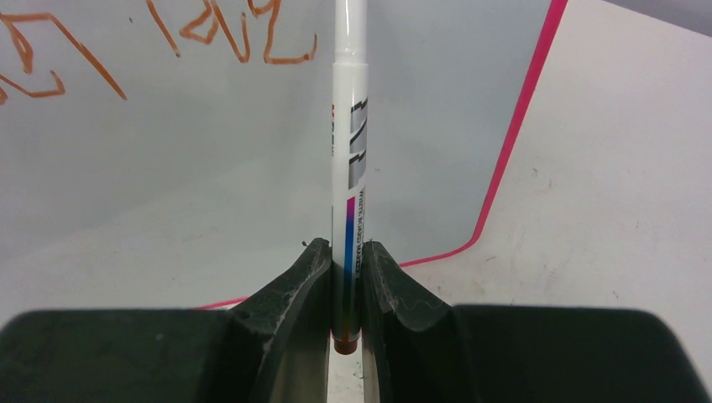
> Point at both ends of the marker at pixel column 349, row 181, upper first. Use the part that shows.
column 353, row 0 and column 345, row 354
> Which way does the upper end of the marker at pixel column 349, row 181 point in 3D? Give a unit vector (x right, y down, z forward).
x=0.02, y=-0.98, z=-0.20
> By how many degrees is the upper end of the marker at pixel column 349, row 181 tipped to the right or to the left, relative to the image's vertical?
1° to the right
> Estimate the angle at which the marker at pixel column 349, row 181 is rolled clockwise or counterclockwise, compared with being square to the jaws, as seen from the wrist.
1° clockwise
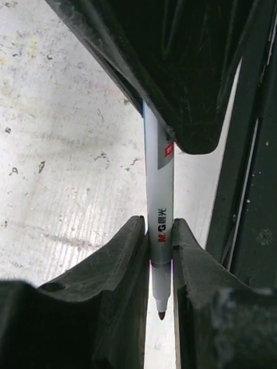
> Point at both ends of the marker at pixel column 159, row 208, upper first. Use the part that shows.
column 157, row 101 and column 162, row 319
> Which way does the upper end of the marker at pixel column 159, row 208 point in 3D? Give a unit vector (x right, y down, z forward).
x=-0.04, y=-0.91, z=-0.40
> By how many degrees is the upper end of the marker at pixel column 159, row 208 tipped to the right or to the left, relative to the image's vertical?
1° to the left
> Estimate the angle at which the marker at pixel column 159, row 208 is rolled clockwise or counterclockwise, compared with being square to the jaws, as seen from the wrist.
0°
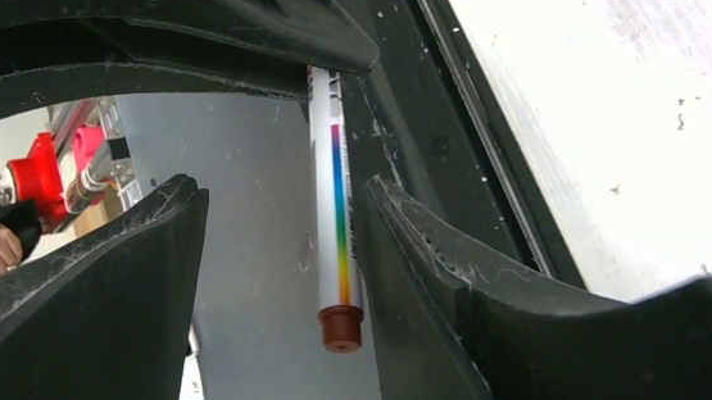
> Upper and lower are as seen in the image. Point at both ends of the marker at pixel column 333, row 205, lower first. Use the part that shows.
column 344, row 353 and column 323, row 67
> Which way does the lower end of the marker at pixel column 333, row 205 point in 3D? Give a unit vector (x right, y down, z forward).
x=0.08, y=0.85, z=-0.52
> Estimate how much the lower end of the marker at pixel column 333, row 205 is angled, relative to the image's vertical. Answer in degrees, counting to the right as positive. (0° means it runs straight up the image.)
4
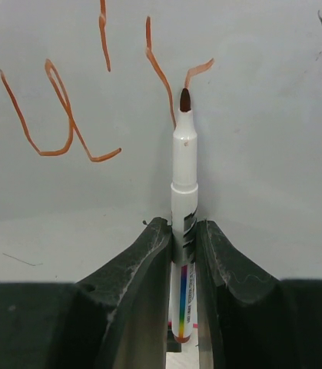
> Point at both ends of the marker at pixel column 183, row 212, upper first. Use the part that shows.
column 185, row 88 and column 181, row 342
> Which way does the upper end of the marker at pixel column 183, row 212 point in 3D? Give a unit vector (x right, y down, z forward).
x=-0.02, y=-0.85, z=-0.53
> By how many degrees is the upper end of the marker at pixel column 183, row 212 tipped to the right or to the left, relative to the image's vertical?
1° to the right
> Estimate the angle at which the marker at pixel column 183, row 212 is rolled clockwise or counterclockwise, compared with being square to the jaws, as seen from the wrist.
1° clockwise
